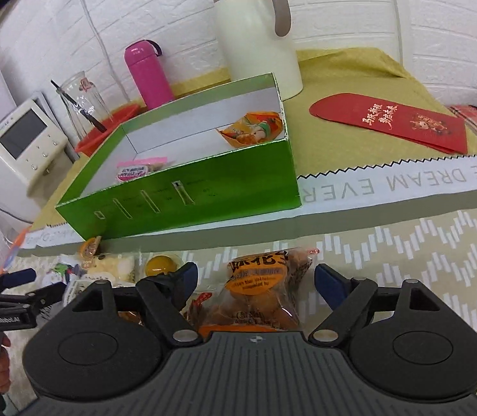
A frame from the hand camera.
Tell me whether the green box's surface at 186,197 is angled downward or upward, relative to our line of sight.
Downward.
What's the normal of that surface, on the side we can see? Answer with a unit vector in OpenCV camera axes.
(-0.06, 0.74, -0.68)
